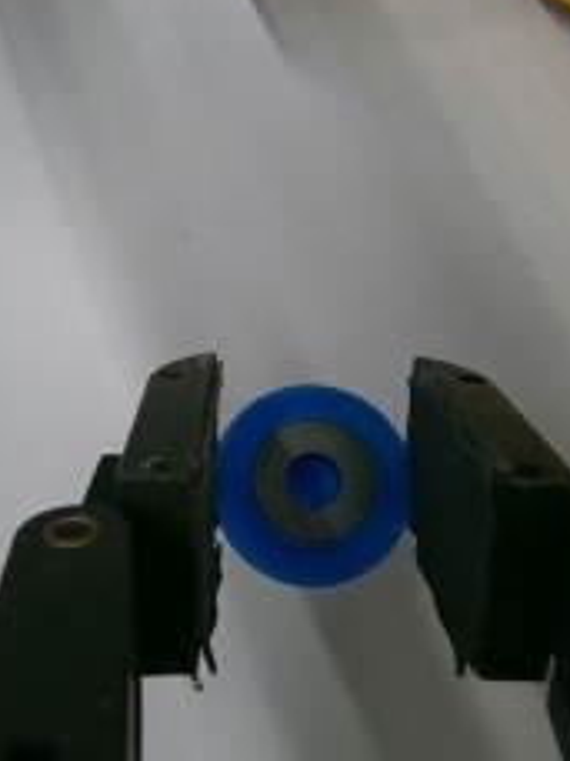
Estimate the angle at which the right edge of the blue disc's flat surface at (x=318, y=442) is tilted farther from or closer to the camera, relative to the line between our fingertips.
1° closer to the camera
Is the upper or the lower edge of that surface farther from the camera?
the upper edge
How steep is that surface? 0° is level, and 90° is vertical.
6°
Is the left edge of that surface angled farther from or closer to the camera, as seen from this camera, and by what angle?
5° closer to the camera
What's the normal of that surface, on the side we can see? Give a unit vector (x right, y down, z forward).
x=0.04, y=-0.22, z=-0.97
